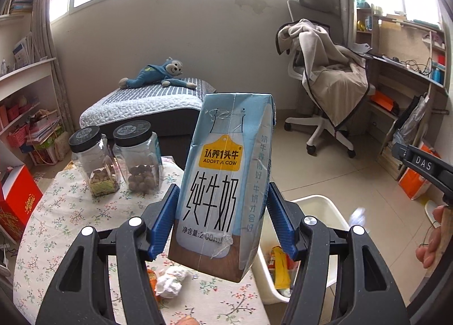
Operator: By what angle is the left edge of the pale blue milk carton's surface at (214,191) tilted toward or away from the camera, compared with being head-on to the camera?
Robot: away from the camera by 19 degrees
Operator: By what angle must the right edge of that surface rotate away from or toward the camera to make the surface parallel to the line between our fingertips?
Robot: turn it away from the camera by 17 degrees
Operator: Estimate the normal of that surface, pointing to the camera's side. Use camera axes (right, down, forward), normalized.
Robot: (-0.26, -0.24, -0.93)
